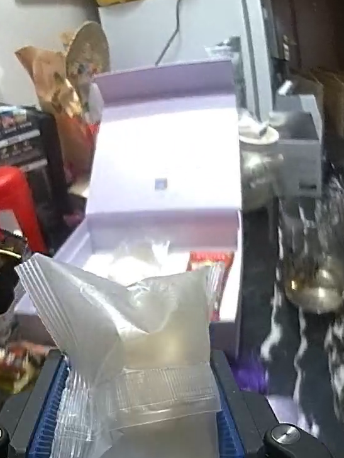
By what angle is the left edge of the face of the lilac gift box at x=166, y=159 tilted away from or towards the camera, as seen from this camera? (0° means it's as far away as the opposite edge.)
Away by 15°.
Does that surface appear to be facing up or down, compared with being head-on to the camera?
Up.
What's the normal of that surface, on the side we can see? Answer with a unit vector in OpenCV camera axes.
x=-0.20, y=-0.39, z=-0.90
